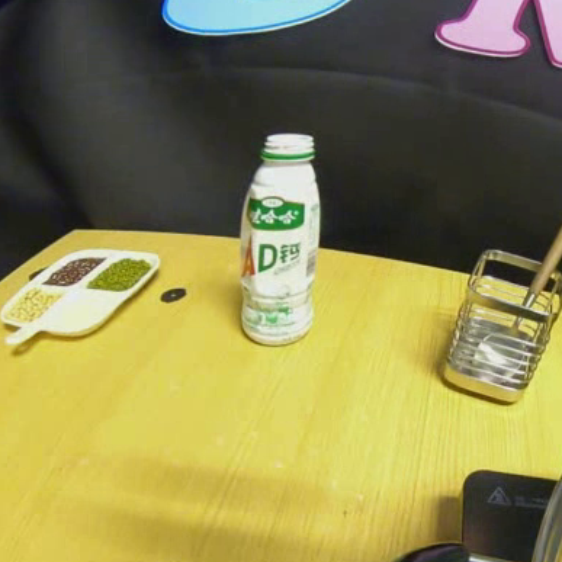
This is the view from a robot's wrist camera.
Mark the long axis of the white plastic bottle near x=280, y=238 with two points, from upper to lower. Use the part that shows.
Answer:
x=290, y=134 and x=279, y=344
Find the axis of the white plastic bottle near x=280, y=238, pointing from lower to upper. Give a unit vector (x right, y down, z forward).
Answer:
(0.00, -0.93, -0.37)
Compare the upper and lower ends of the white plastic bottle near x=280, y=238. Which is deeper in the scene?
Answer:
lower
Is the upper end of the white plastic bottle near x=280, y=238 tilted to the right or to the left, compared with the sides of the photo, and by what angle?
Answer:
3° right
